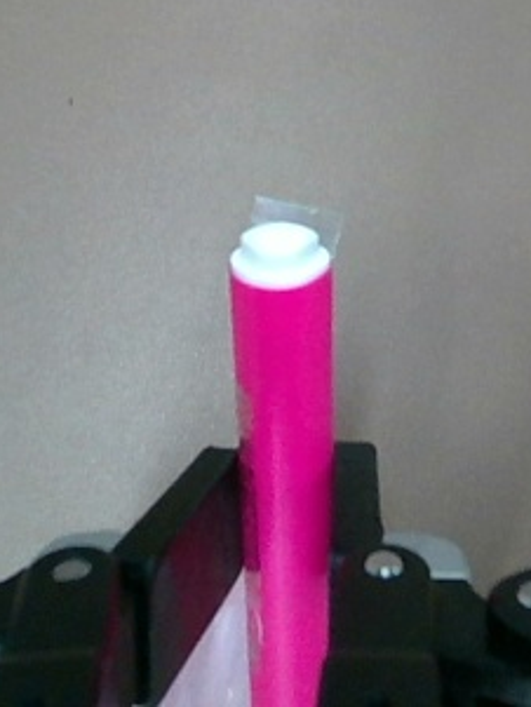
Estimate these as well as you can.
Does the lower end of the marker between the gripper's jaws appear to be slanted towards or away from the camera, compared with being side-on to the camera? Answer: Away.
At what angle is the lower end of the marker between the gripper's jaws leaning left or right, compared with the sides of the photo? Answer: 1 deg right.
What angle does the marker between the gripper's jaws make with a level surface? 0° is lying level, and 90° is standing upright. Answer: 36 deg.
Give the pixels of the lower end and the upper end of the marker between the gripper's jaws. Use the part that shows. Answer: 289,706 and 284,198
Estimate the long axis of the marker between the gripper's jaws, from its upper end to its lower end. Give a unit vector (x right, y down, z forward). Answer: [0.02, 0.87, 0.49]
